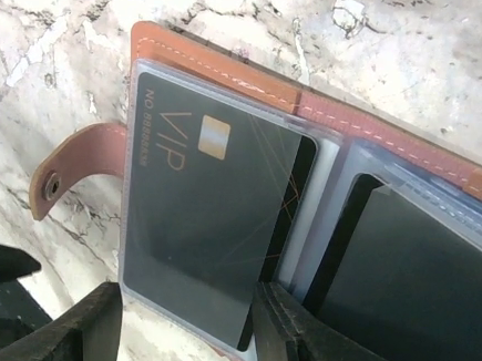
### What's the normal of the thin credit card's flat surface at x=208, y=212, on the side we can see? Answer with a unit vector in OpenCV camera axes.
[-0.51, 0.32, -0.80]

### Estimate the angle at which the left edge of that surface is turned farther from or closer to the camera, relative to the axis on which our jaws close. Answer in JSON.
{"direction": "farther", "degrees": 35}

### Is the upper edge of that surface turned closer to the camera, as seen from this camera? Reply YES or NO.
YES

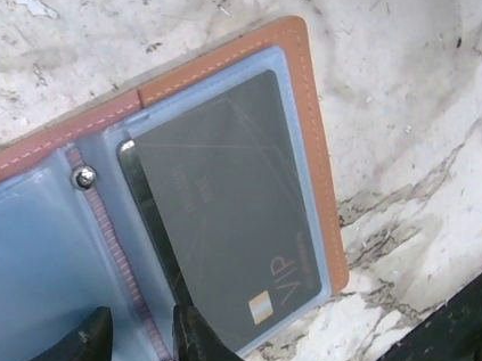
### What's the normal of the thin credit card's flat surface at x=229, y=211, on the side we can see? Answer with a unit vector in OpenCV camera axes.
[0.60, 0.18, -0.78]

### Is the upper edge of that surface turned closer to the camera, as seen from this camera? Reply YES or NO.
YES

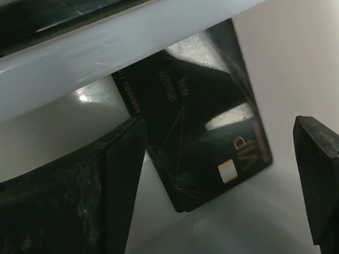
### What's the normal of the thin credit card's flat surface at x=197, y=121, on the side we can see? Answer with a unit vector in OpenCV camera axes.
[0.33, 0.30, -0.89]

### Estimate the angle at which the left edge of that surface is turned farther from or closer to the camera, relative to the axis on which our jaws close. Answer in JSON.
{"direction": "closer", "degrees": 29}

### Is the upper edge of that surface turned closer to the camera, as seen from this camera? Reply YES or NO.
YES

